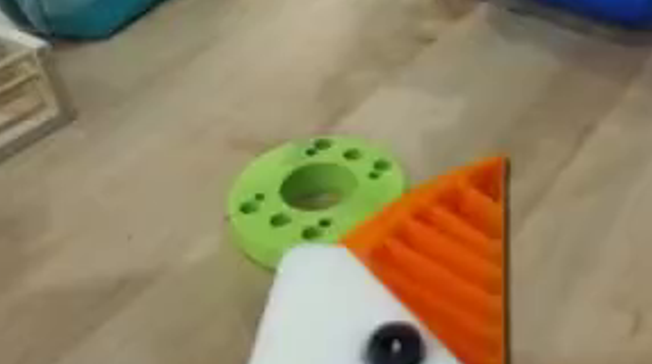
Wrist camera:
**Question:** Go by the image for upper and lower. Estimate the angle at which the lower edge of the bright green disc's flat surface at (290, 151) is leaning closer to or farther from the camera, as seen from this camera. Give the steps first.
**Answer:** Normal (right, down, forward): (-0.15, -0.77, -0.63)
Result: closer by 53°

